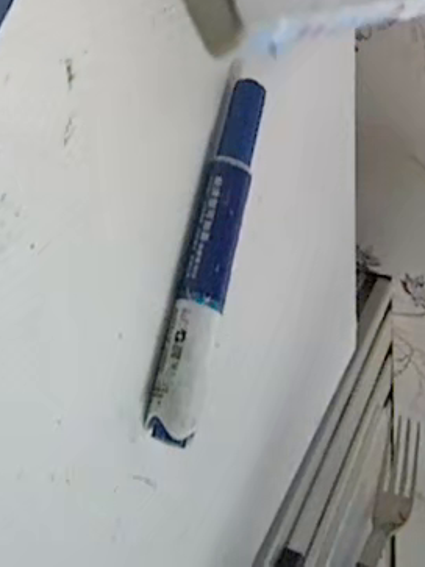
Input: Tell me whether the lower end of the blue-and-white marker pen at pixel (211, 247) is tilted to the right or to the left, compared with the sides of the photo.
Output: left
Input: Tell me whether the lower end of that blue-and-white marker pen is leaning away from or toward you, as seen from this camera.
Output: toward
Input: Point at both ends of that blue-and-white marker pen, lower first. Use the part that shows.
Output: (164, 441) and (252, 78)
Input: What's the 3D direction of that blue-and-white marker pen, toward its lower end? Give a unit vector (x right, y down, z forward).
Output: [-0.27, 0.94, -0.21]
